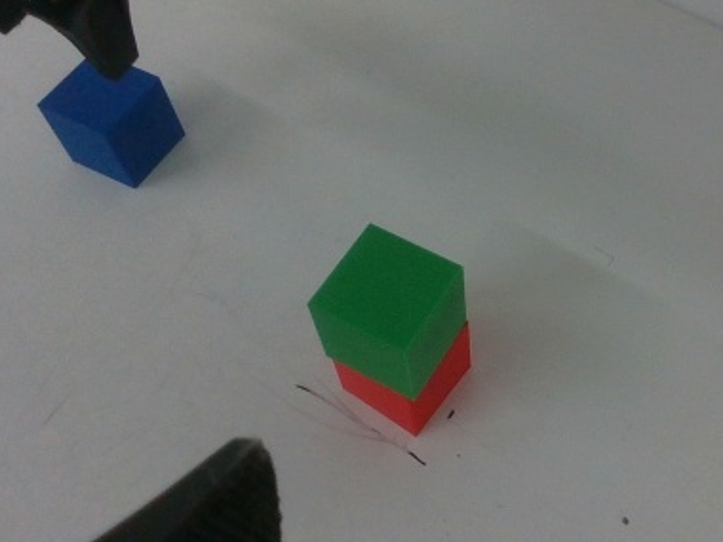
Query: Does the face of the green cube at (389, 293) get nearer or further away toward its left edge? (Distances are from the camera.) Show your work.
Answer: Normal (right, down, forward): [-0.19, -0.39, -0.90]
Result: Further away.
